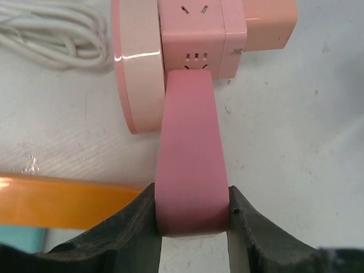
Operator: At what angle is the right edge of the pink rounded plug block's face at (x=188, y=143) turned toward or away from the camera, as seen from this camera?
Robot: 1 degree away from the camera
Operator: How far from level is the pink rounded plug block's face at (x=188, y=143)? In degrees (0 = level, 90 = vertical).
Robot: 44 degrees
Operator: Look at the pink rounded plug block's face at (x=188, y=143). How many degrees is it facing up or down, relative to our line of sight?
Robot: 47 degrees up
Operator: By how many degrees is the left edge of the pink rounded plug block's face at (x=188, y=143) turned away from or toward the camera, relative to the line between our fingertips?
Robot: 3 degrees toward the camera
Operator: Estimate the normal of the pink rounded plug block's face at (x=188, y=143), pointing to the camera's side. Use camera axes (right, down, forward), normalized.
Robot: (0.00, -0.74, -0.67)
